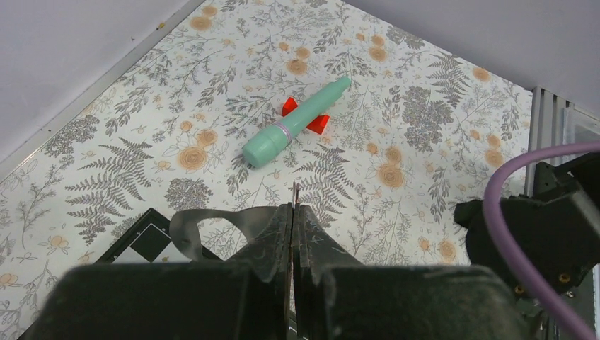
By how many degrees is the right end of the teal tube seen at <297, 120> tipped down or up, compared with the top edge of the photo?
39 degrees up
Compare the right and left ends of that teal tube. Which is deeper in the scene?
right
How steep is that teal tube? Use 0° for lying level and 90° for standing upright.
2 degrees
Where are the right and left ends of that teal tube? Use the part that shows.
<349, 78> and <247, 161>
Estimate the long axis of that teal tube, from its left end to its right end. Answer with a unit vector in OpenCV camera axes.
(0.64, -0.60, 0.48)
